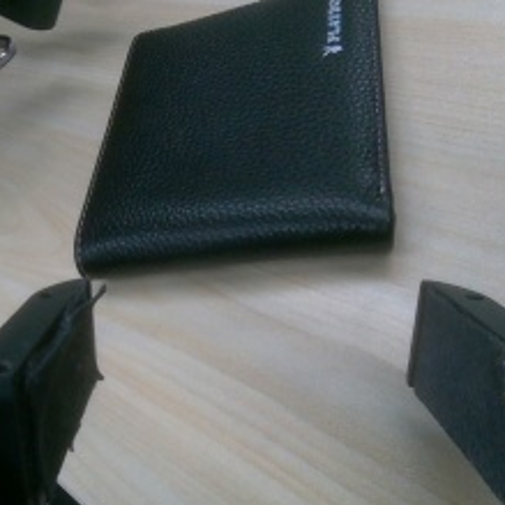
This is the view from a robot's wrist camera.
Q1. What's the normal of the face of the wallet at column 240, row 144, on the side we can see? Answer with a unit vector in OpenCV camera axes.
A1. (-0.29, -0.49, -0.82)

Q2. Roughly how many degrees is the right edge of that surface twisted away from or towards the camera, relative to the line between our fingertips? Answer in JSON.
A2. {"direction": "towards", "degrees": 22}

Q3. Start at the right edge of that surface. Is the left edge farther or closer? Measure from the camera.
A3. Farther.

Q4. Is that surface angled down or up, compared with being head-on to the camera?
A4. Up.

